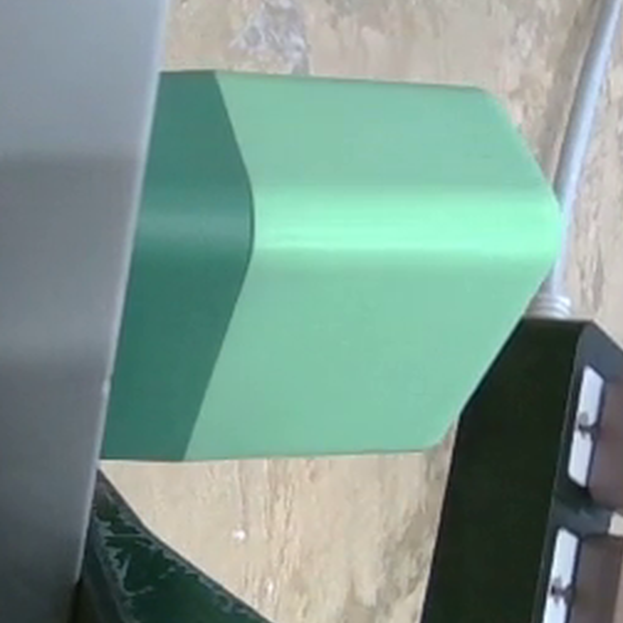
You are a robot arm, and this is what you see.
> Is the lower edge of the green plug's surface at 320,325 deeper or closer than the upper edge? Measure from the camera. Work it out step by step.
Normal (right, down, forward): [0.29, 0.70, -0.66]
Result: Deeper.
